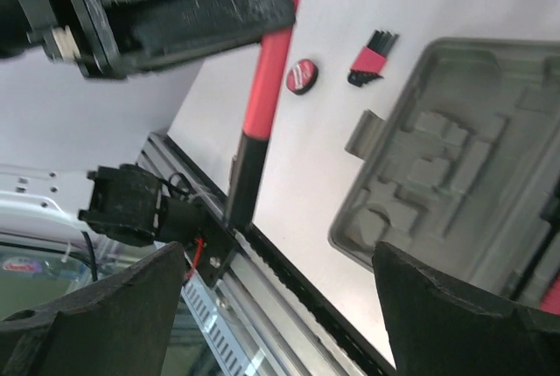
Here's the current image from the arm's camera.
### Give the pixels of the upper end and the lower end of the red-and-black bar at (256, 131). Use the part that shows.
(279, 24) and (236, 227)

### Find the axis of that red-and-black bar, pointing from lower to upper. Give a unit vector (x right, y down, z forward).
(0.23, -0.95, -0.22)

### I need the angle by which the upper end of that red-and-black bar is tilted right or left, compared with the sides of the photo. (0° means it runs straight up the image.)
right by 12 degrees

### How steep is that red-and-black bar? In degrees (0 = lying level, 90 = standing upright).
16 degrees

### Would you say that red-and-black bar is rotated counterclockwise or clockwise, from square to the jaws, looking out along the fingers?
clockwise

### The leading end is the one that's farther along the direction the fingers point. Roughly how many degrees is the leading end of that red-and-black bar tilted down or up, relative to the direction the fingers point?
up by 55 degrees

